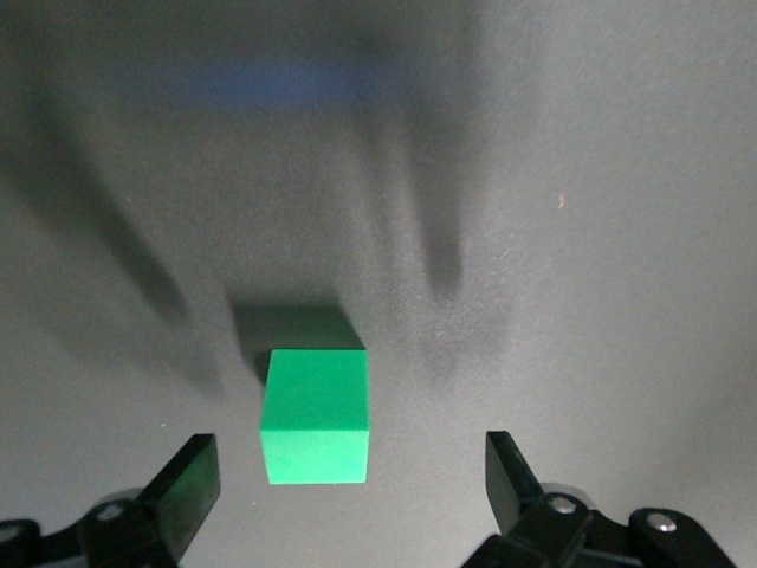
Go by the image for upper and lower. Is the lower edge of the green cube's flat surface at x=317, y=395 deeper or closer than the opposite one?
closer
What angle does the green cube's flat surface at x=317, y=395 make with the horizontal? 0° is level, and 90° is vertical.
86 degrees
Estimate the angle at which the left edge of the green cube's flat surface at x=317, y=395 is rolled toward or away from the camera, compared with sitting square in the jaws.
toward by 4 degrees
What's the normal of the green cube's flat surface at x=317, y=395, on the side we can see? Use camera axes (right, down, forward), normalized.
(0.05, -0.72, -0.69)
